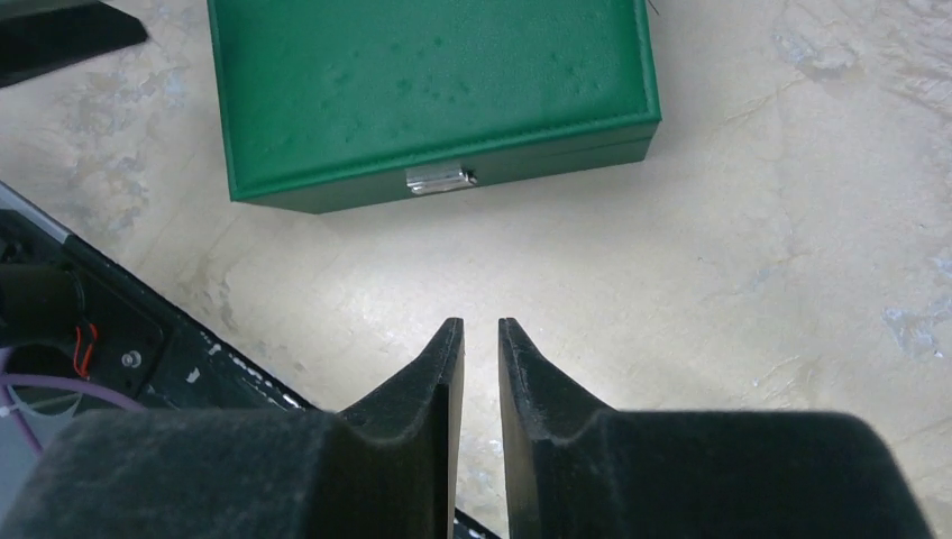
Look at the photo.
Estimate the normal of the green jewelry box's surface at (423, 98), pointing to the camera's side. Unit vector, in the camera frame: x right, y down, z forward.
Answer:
x=-0.25, y=0.01, z=-0.97
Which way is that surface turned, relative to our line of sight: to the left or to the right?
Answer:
to the left
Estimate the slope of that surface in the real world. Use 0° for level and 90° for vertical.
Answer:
0 deg
